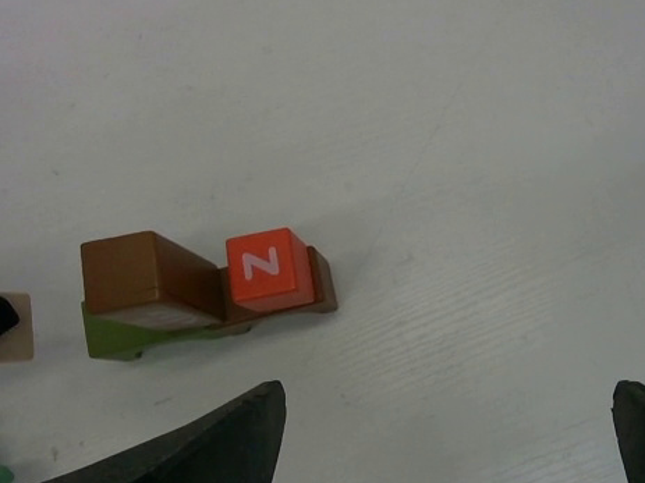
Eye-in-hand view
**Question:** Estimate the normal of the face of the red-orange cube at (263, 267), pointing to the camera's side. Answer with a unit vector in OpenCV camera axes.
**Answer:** (-0.22, -0.27, -0.94)

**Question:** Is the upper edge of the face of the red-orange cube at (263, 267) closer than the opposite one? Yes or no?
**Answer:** no

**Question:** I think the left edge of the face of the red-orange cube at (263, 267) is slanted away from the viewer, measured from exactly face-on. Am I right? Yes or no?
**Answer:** yes

